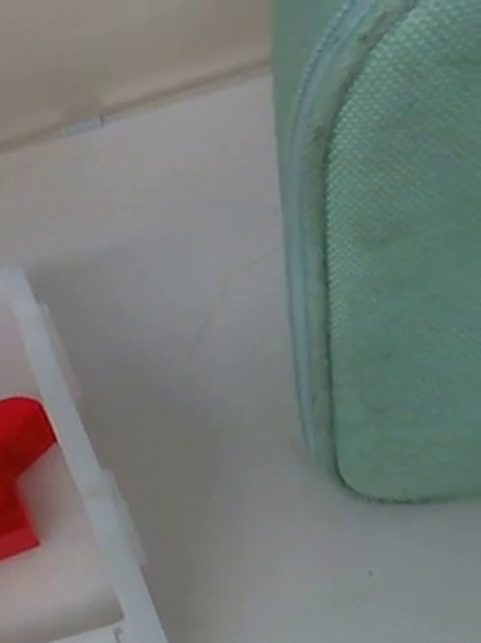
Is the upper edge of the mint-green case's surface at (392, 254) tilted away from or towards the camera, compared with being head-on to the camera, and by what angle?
Towards by 49°.
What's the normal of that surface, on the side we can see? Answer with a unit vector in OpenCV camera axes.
(0.05, 0.78, -0.62)
